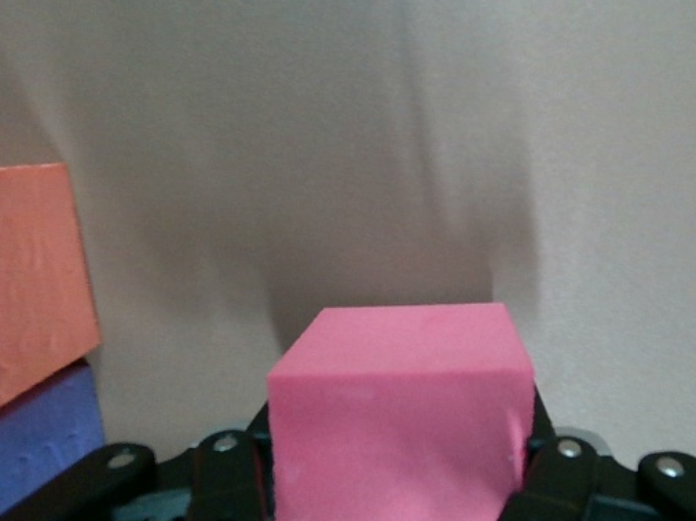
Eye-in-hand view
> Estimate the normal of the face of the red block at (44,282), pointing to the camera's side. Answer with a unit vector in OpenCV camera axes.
(0.98, -0.11, -0.19)
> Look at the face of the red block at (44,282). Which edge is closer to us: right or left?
left
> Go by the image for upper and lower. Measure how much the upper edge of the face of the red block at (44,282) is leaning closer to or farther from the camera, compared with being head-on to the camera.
farther by 8°
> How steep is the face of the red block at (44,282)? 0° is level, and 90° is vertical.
89°
